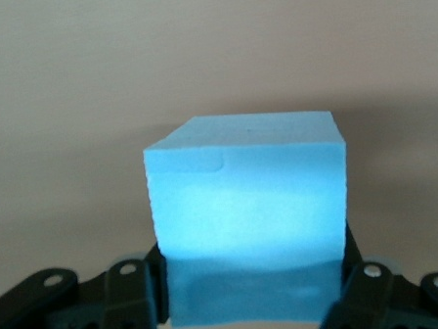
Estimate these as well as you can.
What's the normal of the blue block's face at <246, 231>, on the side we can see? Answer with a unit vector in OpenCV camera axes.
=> x=-0.15, y=0.31, z=-0.94
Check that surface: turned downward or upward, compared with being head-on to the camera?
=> Down.
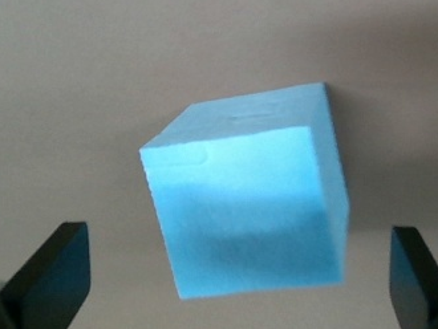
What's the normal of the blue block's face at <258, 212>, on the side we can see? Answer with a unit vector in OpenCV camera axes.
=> x=-0.26, y=0.34, z=-0.90
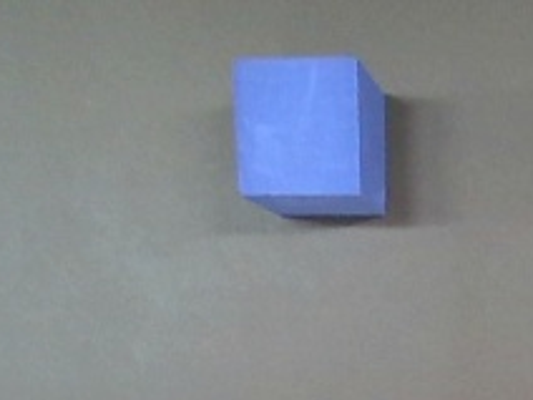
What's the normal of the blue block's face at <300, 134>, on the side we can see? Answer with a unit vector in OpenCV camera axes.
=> x=-0.26, y=-0.14, z=-0.96
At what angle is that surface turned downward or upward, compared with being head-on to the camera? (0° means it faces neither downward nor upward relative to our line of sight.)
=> Up by 12°.
